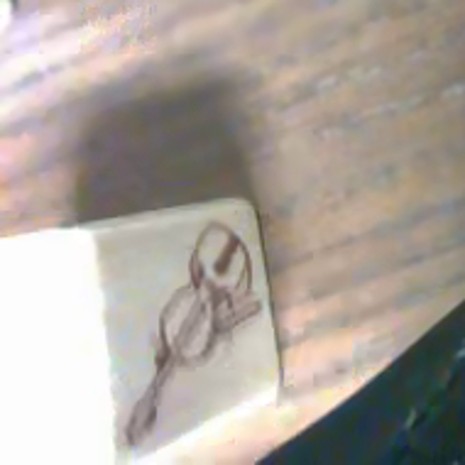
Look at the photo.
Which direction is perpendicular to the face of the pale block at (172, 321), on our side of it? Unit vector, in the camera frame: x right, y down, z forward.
[0.80, -0.14, -0.59]
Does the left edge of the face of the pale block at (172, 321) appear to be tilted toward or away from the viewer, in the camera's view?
toward
